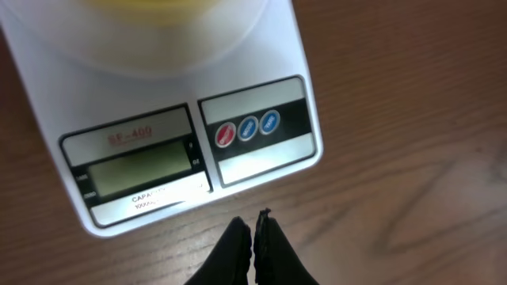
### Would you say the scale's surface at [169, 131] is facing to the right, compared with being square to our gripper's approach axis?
yes

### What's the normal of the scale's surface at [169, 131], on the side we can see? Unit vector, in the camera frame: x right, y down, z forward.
[0.27, 0.14, -0.95]

